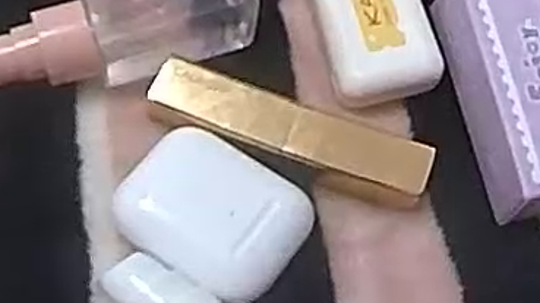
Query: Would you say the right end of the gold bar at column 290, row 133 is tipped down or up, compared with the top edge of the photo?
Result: Down
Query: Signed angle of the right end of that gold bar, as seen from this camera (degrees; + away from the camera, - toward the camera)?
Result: 2
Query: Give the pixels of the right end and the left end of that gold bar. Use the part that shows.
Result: column 429, row 183 and column 153, row 76
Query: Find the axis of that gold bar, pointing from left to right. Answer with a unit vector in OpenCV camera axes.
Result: (0.92, 0.39, 0.02)
